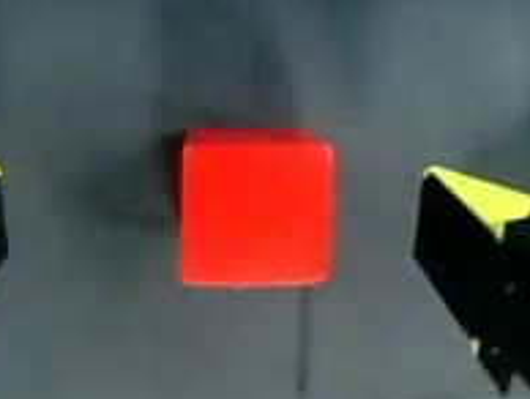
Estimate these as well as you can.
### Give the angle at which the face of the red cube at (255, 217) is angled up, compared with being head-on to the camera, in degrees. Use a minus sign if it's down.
-12

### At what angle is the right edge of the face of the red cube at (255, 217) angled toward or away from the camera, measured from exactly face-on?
away by 8 deg

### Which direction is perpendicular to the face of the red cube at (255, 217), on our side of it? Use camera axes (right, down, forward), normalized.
x=0.15, y=0.17, z=-0.97

